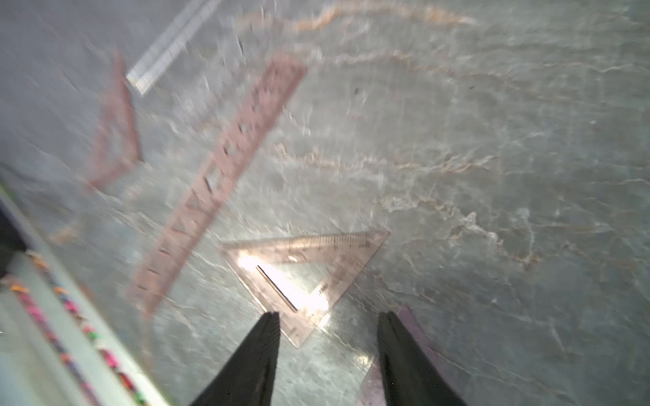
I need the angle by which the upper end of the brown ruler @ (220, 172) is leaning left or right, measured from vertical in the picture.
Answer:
right by 32 degrees
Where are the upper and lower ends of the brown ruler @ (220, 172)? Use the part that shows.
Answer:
(294, 55) and (132, 310)
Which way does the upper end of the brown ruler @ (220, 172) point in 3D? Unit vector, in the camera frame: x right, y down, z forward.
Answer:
x=0.57, y=-0.82, z=-0.04
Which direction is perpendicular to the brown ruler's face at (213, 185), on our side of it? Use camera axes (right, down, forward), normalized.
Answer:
x=-0.24, y=-0.12, z=-0.96
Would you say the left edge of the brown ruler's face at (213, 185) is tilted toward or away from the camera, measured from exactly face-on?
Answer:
away
